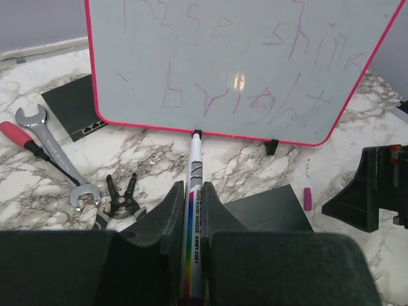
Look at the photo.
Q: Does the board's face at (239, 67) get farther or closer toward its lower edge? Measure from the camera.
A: farther
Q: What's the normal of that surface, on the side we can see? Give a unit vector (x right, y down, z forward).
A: x=0.05, y=0.60, z=-0.80
